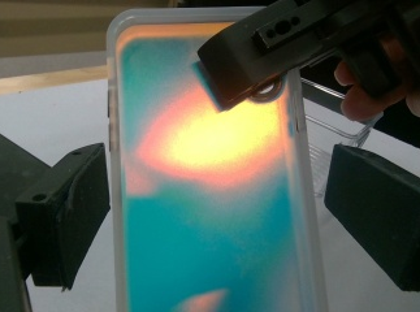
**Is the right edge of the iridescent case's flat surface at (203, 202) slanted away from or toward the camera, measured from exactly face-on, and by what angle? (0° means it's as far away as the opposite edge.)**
away by 5 degrees

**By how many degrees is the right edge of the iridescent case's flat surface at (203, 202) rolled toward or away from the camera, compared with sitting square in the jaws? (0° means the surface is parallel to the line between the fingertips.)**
away by 2 degrees

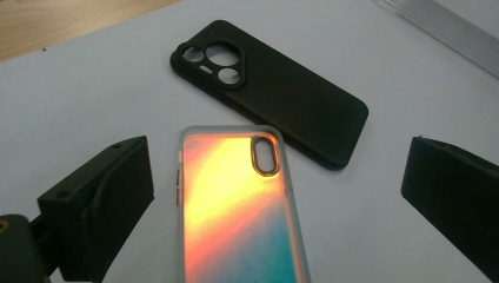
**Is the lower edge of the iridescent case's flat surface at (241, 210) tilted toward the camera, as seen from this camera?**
yep

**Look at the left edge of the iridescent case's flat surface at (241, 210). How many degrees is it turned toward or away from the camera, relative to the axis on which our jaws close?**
toward by 11 degrees

